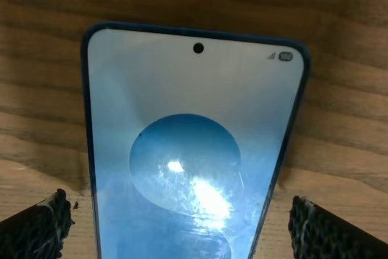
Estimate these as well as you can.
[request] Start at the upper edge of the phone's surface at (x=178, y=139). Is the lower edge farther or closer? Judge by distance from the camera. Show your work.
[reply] Normal (right, down, forward): x=0.09, y=0.38, z=-0.92
Result: farther
